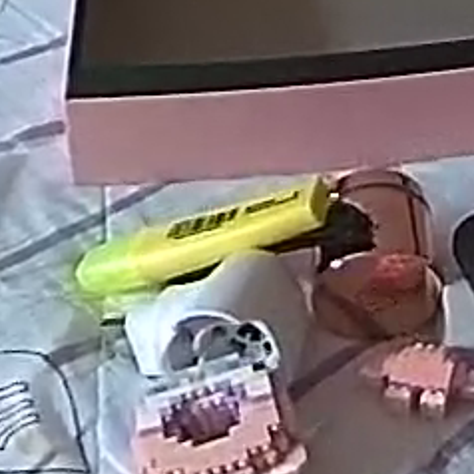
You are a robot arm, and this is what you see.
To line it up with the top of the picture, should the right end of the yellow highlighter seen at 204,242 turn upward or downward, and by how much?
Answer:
Turn it downward by 18 degrees
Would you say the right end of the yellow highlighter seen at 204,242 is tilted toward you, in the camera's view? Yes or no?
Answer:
Yes
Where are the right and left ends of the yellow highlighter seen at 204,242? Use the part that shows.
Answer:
333,196 and 72,283
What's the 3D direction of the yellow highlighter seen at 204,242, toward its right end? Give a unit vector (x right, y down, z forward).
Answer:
x=0.84, y=-0.30, z=-0.46
